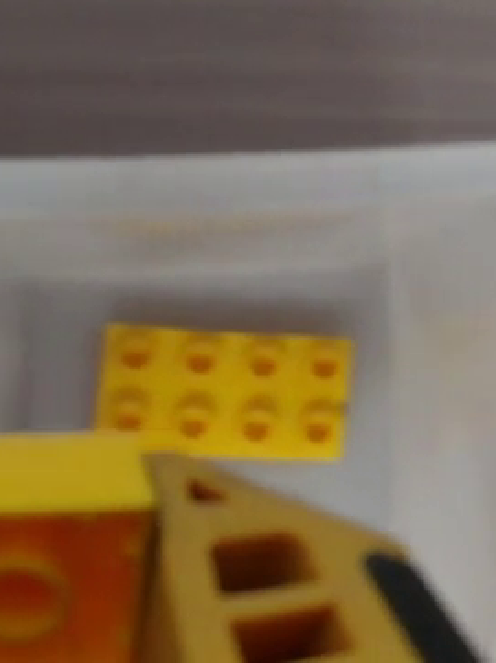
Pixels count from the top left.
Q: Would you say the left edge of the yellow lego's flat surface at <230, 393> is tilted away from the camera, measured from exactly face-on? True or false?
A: False
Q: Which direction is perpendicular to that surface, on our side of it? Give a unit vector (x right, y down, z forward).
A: [0.17, -0.02, -0.99]
